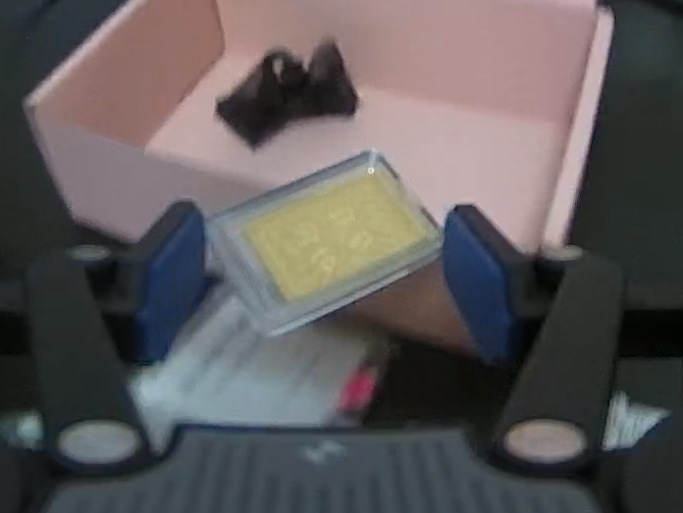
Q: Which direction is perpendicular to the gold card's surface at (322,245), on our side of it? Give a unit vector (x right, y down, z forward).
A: x=0.02, y=-0.43, z=-0.90
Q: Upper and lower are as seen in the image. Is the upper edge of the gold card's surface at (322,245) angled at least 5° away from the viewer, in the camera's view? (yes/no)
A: Yes
